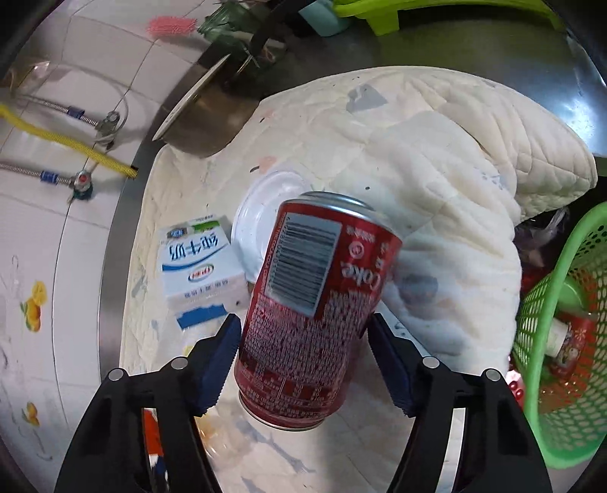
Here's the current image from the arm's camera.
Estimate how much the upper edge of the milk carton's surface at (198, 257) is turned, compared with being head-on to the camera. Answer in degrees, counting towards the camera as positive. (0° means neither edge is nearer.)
-54
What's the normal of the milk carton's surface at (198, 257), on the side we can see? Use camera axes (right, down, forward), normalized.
[0.05, -0.82, -0.58]
